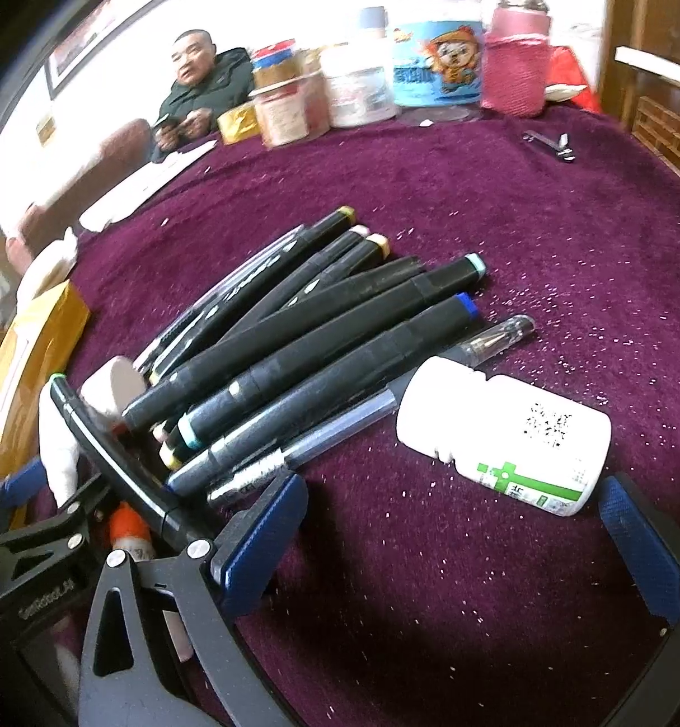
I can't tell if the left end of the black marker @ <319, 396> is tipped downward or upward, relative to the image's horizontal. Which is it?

Down

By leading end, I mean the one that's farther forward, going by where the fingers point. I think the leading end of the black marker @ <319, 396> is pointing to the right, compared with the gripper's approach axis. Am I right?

Yes

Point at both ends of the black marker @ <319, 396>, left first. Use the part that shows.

<171, 493> and <475, 306>

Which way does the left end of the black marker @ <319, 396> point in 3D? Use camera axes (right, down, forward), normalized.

[-0.86, 0.50, -0.06]

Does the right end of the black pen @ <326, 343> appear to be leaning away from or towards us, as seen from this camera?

Away

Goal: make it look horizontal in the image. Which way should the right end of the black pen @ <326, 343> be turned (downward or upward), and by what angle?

Turn it 30 degrees down

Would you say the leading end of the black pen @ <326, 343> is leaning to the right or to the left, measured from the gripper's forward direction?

Right

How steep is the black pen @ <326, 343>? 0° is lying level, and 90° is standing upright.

4 degrees

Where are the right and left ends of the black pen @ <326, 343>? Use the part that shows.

<482, 261> and <181, 438>

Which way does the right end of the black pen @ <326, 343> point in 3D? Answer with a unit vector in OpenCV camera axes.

[0.85, -0.50, 0.14]

